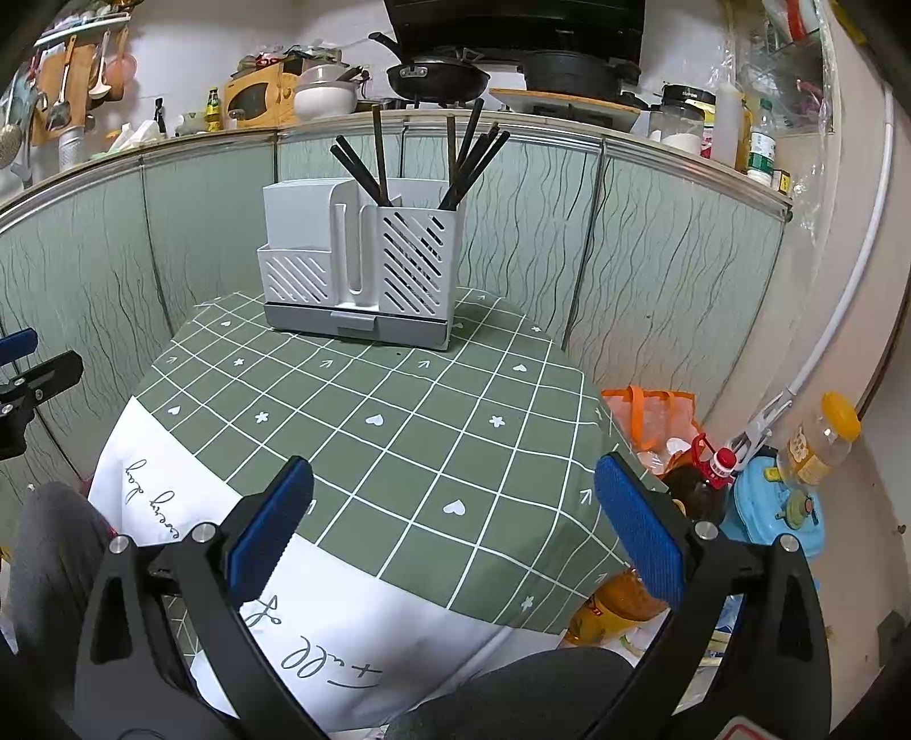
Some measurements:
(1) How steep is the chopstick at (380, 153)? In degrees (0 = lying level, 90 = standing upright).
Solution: 69 deg
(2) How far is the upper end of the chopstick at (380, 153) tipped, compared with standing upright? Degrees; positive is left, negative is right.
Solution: 8
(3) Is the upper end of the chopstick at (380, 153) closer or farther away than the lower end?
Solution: closer
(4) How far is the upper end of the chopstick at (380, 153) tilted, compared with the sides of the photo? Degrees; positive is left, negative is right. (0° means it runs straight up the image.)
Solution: 6
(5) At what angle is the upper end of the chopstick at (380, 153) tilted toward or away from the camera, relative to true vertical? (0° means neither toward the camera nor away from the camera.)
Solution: toward by 20 deg
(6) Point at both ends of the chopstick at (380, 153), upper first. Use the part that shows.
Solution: (375, 104) and (385, 203)
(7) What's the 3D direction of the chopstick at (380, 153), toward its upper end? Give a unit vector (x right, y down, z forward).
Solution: [0.03, -0.54, -0.84]
